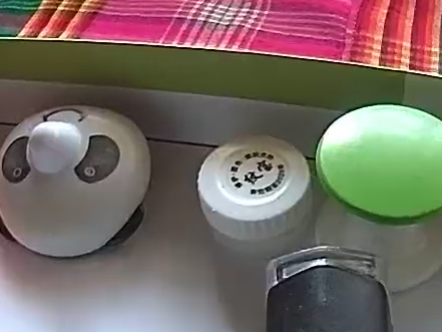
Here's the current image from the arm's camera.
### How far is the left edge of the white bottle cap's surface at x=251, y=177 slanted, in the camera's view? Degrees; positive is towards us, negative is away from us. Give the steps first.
Normal (right, down, forward): (-0.13, -0.65, -0.75)
Result: -7

